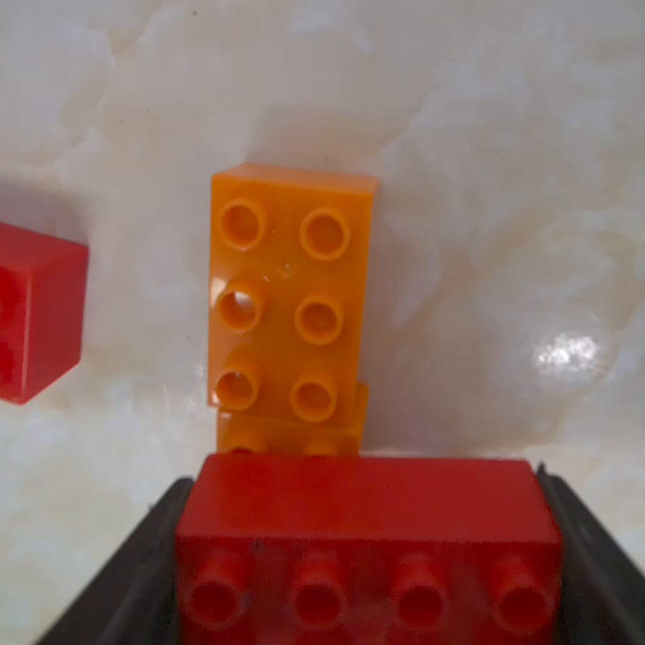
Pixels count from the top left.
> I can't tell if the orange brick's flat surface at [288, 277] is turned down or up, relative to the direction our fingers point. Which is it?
up
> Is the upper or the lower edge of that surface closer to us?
upper
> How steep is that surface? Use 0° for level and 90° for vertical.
4°
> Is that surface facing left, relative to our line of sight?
yes
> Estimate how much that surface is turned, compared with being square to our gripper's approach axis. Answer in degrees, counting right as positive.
-3
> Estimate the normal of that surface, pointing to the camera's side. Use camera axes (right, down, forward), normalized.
x=-0.15, y=0.33, z=-0.93
